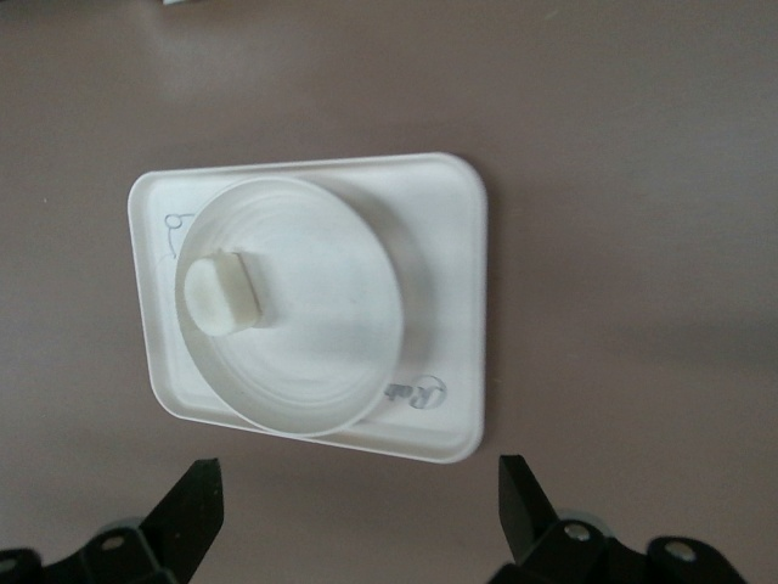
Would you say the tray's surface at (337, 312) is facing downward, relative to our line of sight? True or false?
True.
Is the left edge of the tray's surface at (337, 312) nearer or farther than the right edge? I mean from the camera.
Farther.
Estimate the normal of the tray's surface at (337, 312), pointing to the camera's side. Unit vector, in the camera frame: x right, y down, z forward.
x=-0.36, y=0.19, z=-0.91
